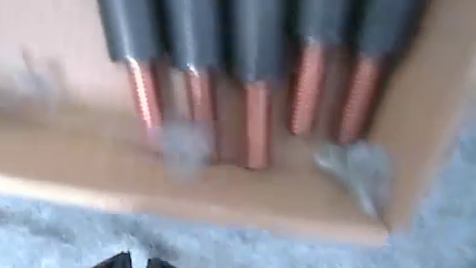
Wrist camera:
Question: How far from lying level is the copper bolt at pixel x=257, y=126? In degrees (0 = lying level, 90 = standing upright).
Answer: 4 degrees

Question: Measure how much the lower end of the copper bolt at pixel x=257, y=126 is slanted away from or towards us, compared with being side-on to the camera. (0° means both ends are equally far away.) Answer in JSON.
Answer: {"direction": "away", "degrees": 16}

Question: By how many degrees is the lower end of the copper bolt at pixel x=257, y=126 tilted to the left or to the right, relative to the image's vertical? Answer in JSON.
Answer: {"direction": "none", "degrees": 0}

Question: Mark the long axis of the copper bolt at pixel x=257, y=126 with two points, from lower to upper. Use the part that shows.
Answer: x=258, y=168 and x=257, y=81

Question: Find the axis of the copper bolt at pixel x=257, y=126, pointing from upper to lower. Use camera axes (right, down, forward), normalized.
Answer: x=0.04, y=0.96, z=0.28

